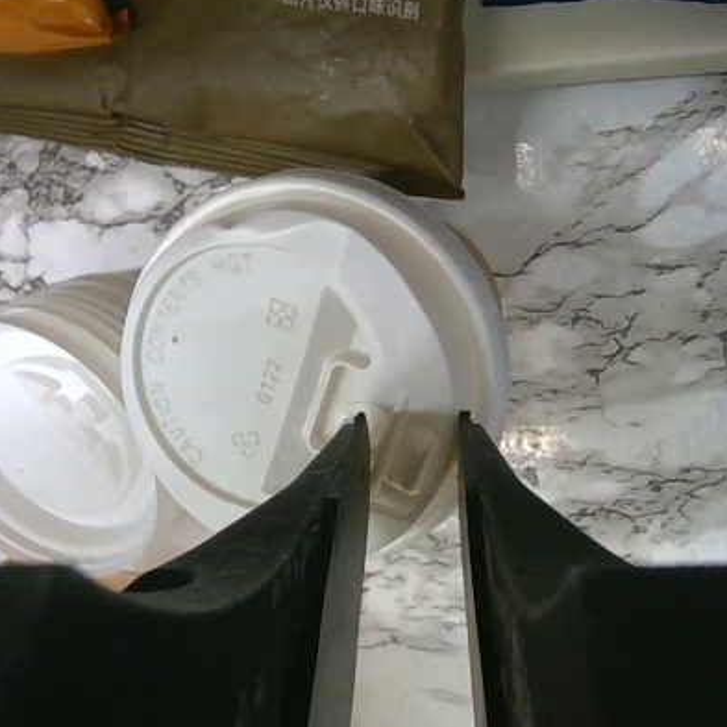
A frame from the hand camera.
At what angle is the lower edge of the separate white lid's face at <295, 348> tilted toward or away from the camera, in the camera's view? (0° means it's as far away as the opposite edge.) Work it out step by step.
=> Normal (right, down, forward): [-0.36, 0.26, -0.90]
Result: 16° away from the camera
